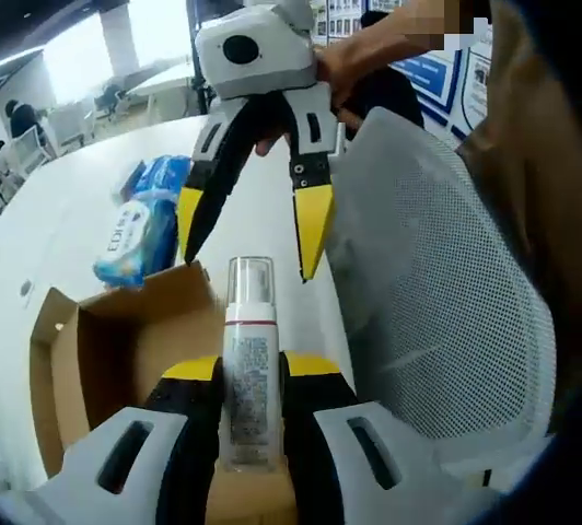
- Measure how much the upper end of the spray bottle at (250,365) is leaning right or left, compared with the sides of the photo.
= 0 degrees.
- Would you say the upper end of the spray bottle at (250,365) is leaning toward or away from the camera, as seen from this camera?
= Away.
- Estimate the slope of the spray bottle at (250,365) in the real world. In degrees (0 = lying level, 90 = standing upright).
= 1 degree.
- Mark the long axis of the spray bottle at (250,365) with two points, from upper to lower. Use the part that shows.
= (250,256) and (249,472)
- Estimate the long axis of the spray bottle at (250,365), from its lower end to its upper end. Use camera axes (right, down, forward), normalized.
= x=-0.10, y=-0.83, z=0.55
